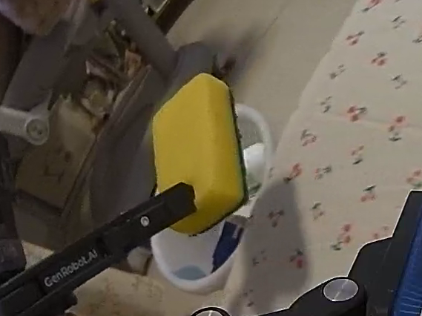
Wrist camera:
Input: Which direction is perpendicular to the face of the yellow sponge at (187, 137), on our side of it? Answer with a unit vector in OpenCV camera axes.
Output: [-0.78, -0.24, -0.58]
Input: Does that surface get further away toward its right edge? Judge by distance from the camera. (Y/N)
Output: N
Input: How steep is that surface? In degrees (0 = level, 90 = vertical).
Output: 12°
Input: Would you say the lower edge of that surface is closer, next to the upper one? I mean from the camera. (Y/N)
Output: Y
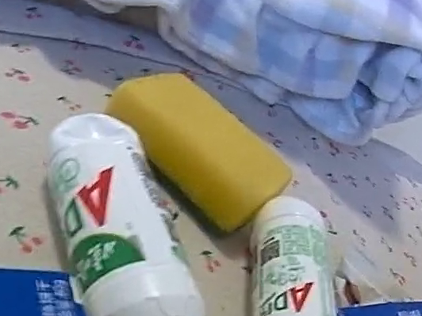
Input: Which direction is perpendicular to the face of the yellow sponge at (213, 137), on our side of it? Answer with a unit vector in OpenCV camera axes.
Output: [0.51, -0.70, -0.51]
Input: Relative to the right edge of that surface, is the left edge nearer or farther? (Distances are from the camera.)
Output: Nearer
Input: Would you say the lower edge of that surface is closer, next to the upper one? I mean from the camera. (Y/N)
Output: Y
